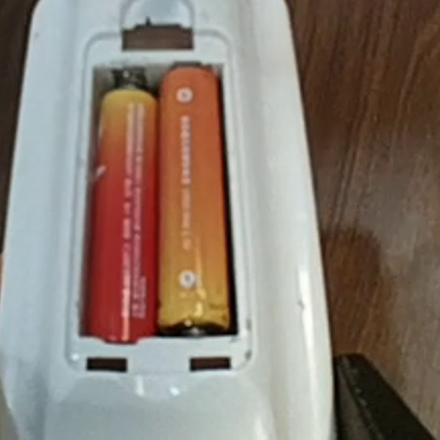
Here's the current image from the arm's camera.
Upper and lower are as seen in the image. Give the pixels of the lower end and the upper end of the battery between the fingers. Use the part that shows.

198,334 and 189,65

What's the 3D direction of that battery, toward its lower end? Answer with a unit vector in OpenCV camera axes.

x=0.05, y=0.92, z=-0.39

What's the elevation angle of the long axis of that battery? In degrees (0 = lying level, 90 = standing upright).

7°.

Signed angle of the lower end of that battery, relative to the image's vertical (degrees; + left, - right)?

-2

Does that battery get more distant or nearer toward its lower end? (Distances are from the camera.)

Nearer.

